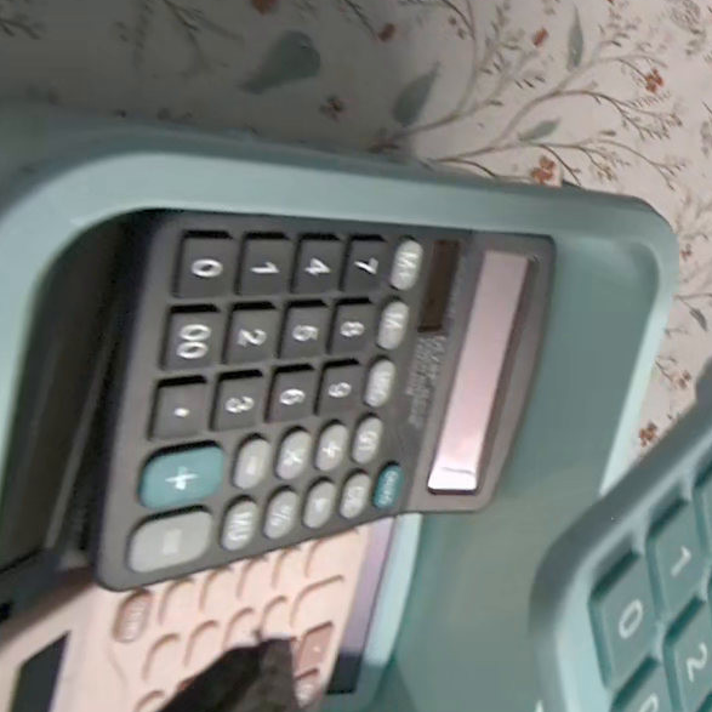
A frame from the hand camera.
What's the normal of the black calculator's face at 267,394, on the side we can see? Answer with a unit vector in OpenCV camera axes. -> (0.50, 0.42, -0.76)
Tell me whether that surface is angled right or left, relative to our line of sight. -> Right
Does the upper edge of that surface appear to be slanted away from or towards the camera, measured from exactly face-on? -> Towards the camera
